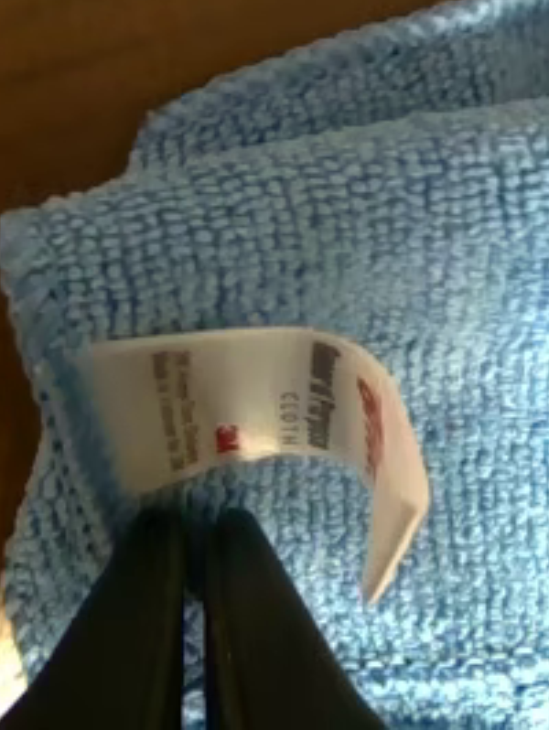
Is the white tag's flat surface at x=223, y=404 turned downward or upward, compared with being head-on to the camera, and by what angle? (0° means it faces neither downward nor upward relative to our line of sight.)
18° down
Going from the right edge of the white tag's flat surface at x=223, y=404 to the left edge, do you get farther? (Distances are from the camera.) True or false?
false
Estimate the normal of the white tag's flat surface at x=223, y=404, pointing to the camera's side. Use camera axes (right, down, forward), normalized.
(0.21, 0.27, -0.94)
